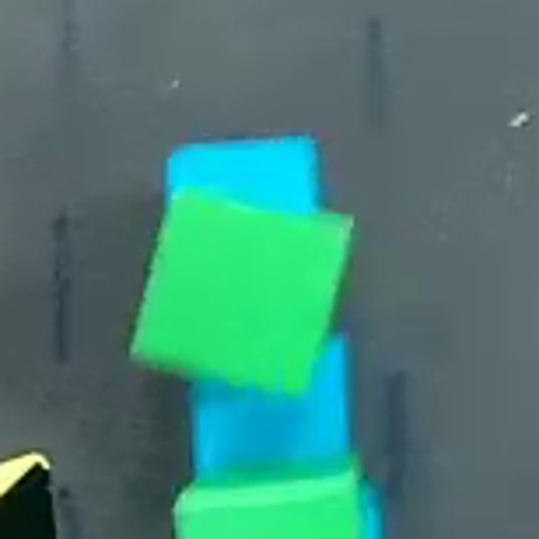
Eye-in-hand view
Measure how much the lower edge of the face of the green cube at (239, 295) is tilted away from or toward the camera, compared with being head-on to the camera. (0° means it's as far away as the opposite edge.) Toward by 2 deg.
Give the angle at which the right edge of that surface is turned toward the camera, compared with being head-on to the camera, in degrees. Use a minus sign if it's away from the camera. 7
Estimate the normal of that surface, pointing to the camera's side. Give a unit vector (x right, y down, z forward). (-0.09, -0.08, -0.99)
